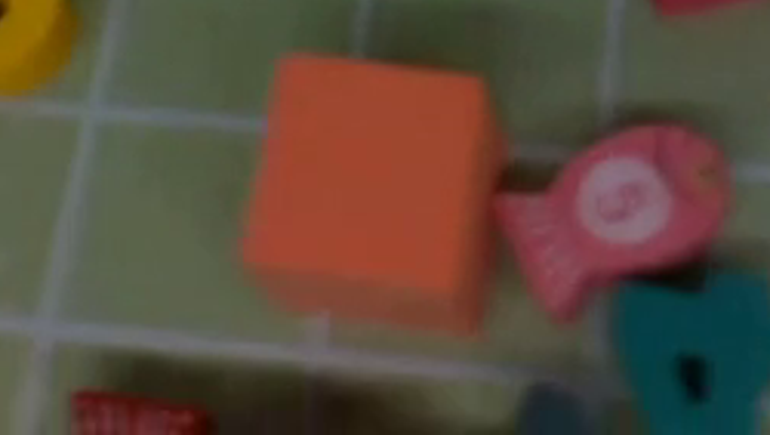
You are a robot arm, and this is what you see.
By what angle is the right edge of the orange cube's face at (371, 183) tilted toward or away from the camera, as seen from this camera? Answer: toward by 7°
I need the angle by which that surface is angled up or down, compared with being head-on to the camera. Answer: up by 19°
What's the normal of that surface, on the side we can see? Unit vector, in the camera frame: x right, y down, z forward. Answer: x=-0.11, y=-0.31, z=-0.94
